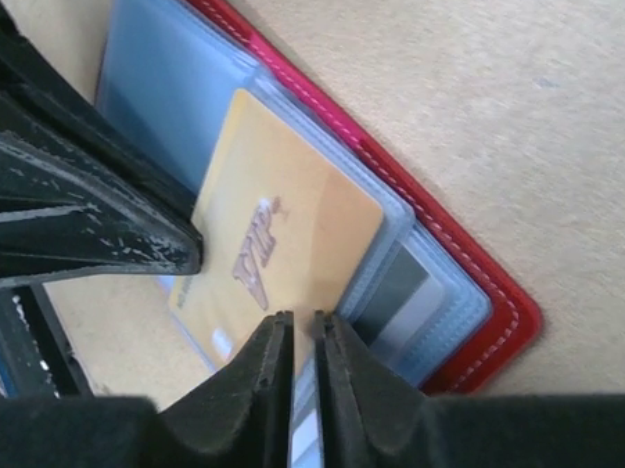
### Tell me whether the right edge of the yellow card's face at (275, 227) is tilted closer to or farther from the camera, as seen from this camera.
closer to the camera

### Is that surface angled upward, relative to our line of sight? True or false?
false

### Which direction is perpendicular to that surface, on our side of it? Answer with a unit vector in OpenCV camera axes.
[-0.64, 0.21, -0.74]

